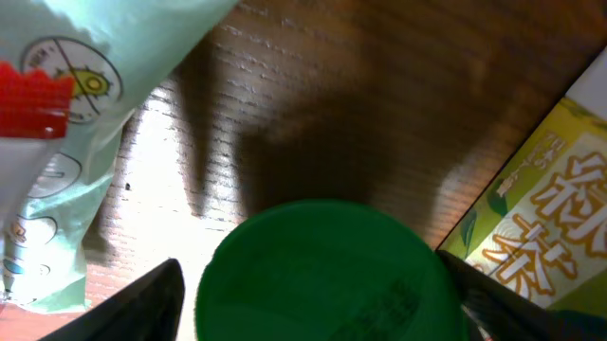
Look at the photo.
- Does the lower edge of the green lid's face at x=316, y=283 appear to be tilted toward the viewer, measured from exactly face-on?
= Yes.
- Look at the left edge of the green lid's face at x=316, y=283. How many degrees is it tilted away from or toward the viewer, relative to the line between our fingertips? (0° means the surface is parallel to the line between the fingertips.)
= Toward the viewer by 1°.
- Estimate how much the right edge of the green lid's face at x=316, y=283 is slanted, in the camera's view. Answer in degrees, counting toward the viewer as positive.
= -3
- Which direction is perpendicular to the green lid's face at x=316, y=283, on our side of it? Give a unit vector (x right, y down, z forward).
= (0.02, -0.56, -0.83)
